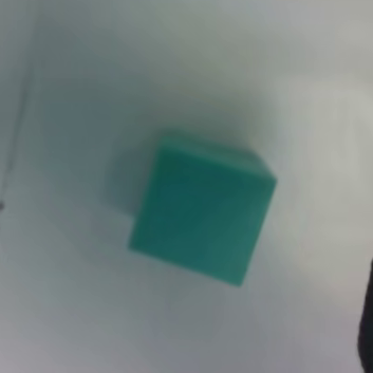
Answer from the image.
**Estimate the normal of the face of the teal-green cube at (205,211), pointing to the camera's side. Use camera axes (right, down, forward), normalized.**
[-0.07, 0.22, -0.97]

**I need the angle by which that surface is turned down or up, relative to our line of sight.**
Down by 15°.

